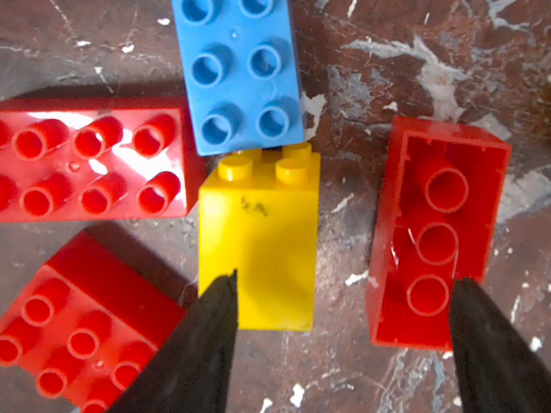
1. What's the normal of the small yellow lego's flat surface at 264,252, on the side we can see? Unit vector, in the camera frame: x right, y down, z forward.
x=-0.10, y=0.41, z=-0.90
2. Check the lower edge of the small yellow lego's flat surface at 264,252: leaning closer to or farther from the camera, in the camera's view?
Farther.
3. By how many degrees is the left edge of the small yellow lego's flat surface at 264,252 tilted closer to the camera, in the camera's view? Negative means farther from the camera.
-8
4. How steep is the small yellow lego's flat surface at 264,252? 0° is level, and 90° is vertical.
1 degree.
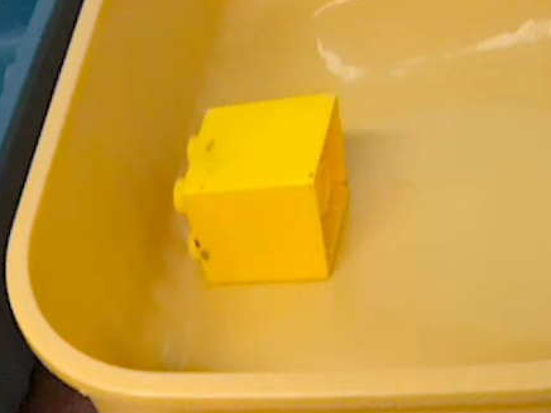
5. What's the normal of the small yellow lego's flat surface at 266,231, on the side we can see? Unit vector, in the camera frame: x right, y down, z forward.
x=-0.15, y=0.62, z=-0.77
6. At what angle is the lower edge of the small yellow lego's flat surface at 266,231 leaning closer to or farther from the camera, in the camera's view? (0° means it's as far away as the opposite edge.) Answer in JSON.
{"direction": "farther", "degrees": 40}
